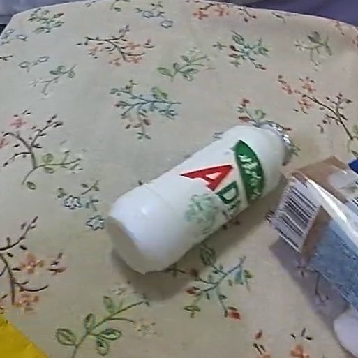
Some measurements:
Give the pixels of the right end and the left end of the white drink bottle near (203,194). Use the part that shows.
(285,132) and (118,255)
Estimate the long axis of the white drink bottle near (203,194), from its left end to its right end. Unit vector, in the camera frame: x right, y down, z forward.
x=0.72, y=-0.50, z=0.48
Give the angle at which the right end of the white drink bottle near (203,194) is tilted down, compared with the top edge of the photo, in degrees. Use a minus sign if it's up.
-36
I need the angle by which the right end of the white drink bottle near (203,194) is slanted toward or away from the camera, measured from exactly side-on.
32 deg away from the camera
